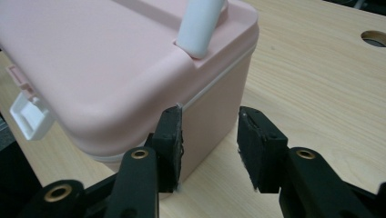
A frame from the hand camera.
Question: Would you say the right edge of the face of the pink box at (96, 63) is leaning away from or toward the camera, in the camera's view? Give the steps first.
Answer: Normal (right, down, forward): x=-0.07, y=-0.57, z=-0.82
Result: Toward the camera.

